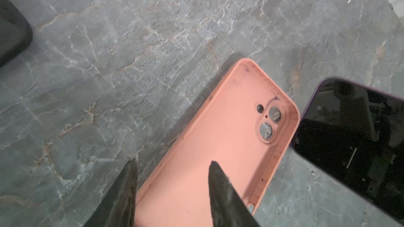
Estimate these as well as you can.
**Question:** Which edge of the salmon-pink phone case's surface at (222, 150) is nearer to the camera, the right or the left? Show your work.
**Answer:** Normal (right, down, forward): [0.44, 0.01, -0.90]
Result: Left.

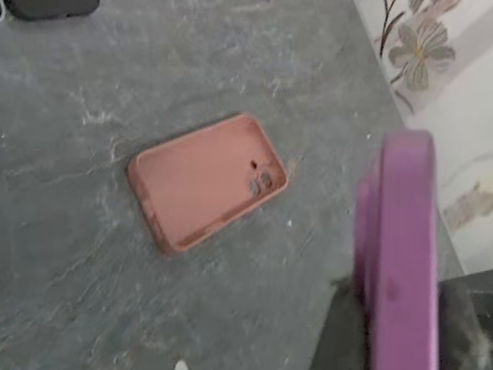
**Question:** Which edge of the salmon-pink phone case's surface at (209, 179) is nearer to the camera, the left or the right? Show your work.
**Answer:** Normal (right, down, forward): [0.66, -0.41, -0.63]
Result: Left.

